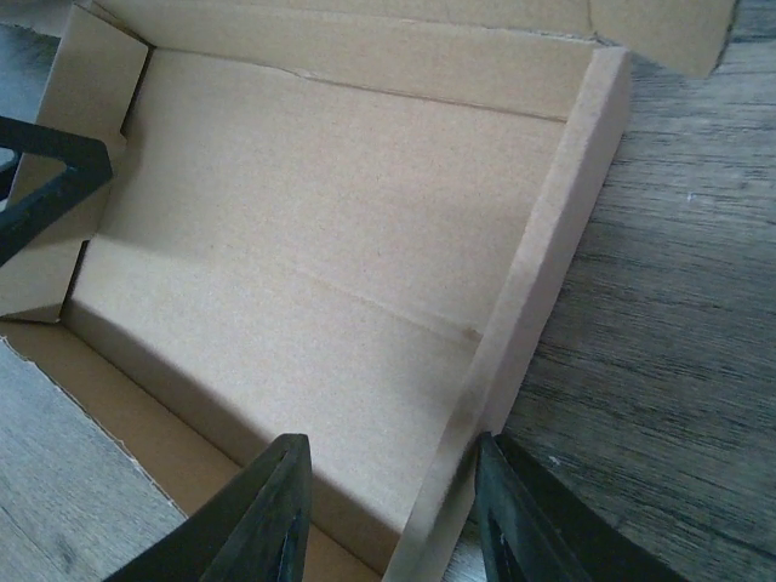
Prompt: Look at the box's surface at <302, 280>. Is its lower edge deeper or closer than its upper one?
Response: closer

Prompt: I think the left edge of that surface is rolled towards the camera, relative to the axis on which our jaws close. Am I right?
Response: no

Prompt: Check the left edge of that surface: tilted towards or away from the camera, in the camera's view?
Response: away from the camera

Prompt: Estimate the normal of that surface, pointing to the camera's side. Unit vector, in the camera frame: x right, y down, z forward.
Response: [-0.48, -0.11, -0.87]

